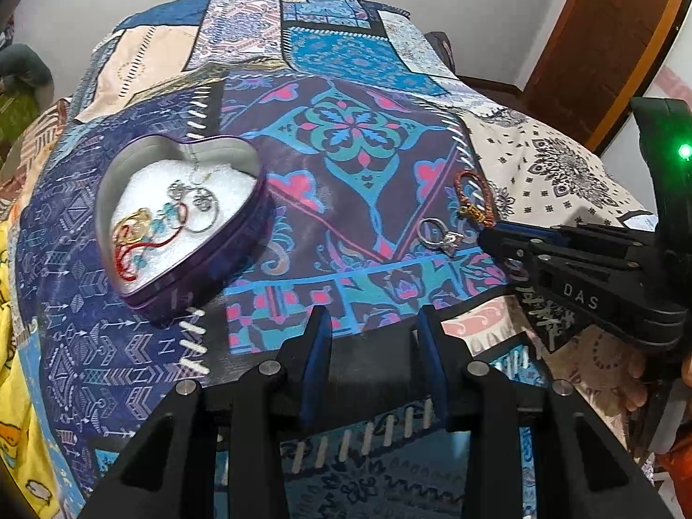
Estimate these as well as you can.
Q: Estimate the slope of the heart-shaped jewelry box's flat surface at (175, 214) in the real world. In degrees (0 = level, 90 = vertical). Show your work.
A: Normal (right, down, forward): x=0.09, y=-0.48, z=-0.87
Up: x=0.17, y=-0.55, z=-0.81
Result: 7°
